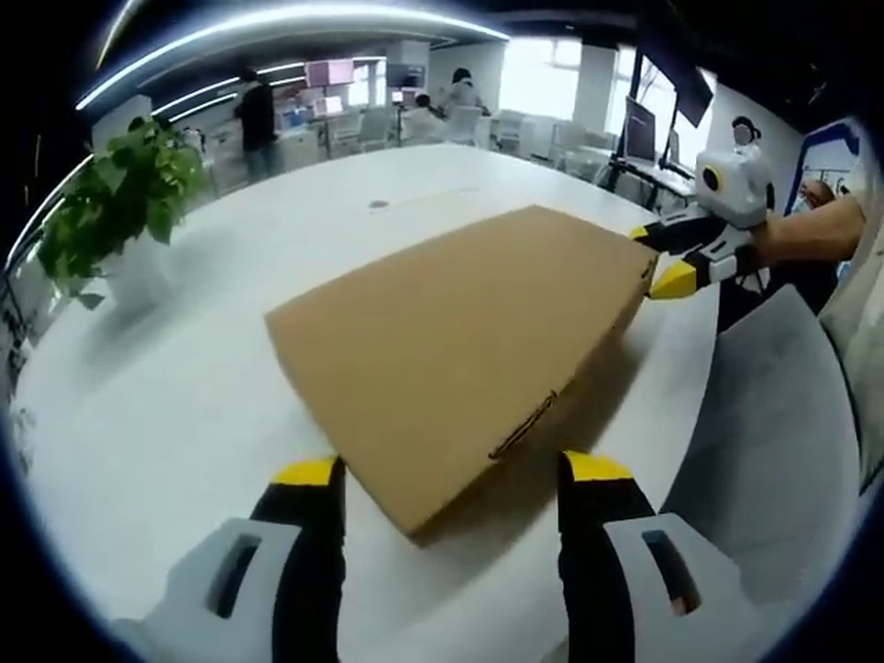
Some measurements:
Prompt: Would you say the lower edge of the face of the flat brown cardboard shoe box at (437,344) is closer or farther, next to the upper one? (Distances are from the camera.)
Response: closer

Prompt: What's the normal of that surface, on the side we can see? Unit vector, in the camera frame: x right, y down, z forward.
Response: [-0.04, -0.73, -0.69]

